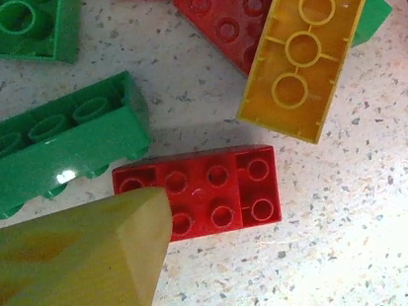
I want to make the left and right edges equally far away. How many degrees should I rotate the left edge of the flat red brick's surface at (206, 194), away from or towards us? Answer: 0°
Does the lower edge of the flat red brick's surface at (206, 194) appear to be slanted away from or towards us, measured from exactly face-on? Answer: away
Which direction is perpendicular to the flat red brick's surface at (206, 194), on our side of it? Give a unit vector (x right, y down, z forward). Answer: (-0.02, 0.12, -0.99)
